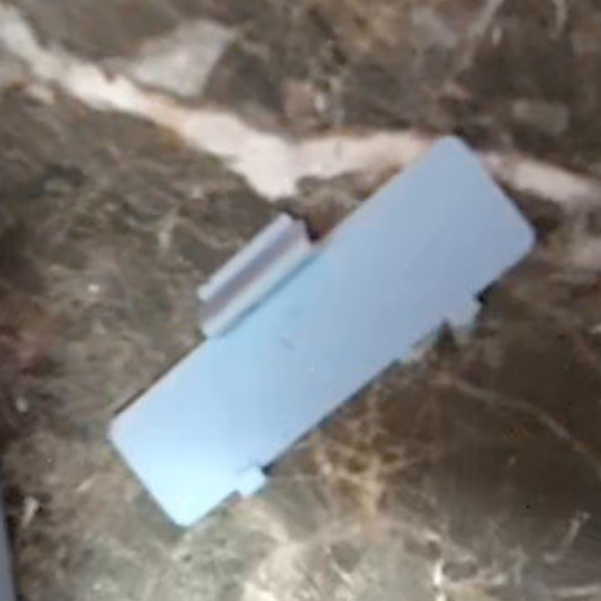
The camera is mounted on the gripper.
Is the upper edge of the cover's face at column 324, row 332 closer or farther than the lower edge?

closer

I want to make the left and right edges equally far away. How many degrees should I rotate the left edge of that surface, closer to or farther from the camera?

turn it 6° closer to the camera

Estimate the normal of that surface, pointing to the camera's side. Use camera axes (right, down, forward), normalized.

[-0.12, 0.11, -0.99]

